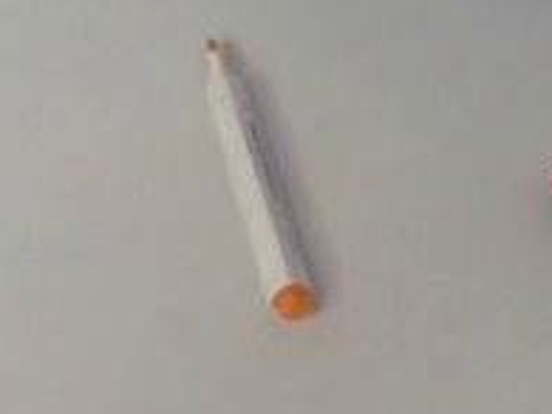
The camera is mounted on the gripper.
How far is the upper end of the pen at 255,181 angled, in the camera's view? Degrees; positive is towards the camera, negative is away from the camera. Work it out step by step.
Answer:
Ends: upper 208,41; lower 299,318
Axis, lower to upper (right, down, forward): (-0.28, -0.80, 0.53)
Result: -34
